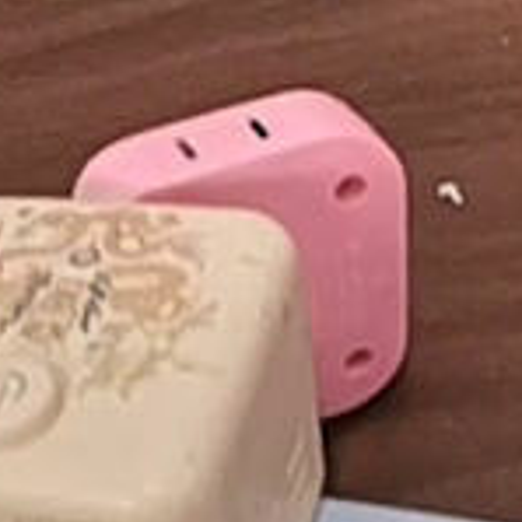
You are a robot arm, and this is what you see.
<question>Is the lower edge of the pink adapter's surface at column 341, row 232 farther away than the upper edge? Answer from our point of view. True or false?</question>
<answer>true</answer>
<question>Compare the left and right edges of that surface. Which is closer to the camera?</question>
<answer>left</answer>
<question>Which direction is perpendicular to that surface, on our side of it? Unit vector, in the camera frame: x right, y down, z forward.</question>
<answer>(0.39, 0.52, -0.76)</answer>
